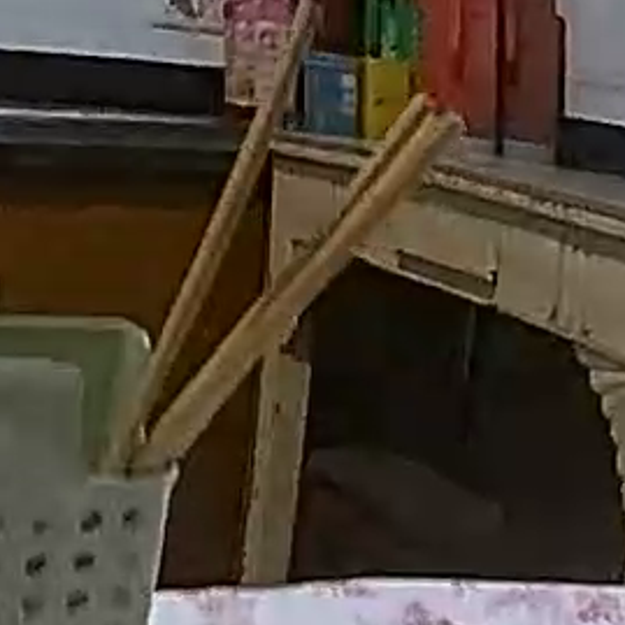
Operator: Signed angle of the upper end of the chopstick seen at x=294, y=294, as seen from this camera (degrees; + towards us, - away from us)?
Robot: 16
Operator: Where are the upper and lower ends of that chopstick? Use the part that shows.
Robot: x=445, y=110 and x=134, y=473
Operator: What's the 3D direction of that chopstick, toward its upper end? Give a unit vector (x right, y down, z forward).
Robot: (0.66, -0.70, -0.27)
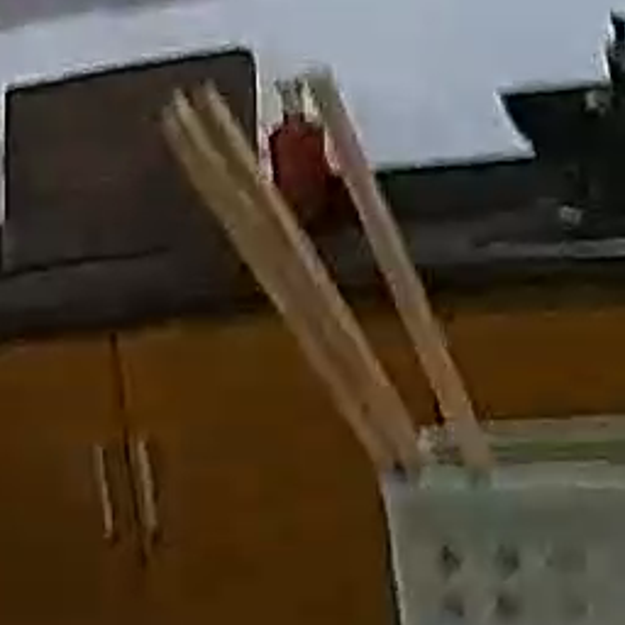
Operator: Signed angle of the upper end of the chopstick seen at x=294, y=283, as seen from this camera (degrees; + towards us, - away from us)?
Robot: 11
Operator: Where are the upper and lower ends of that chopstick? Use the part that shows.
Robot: x=180, y=95 and x=410, y=472
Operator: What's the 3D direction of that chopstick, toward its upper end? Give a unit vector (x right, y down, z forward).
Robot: (-0.51, -0.83, -0.22)
